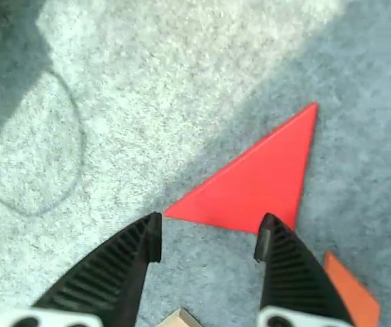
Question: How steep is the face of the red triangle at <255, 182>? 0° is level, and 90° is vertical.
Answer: 2°.

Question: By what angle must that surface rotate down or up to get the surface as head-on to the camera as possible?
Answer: Turn it 20° up.

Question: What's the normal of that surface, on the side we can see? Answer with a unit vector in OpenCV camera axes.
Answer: (-0.21, 0.29, -0.93)

